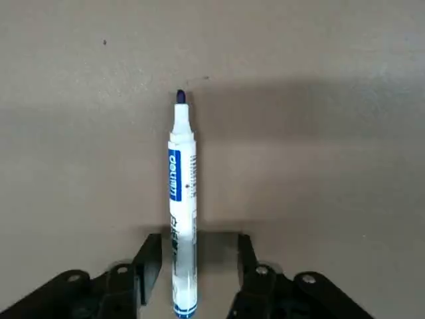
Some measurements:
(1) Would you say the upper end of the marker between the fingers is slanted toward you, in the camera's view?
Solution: yes
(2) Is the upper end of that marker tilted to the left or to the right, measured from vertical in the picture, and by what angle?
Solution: 1° to the left
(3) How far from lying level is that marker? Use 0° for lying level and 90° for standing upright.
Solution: 2°
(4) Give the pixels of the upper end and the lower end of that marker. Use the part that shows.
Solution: (180, 90) and (185, 318)
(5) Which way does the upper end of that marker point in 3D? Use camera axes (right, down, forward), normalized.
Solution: x=0.00, y=-0.98, z=-0.19
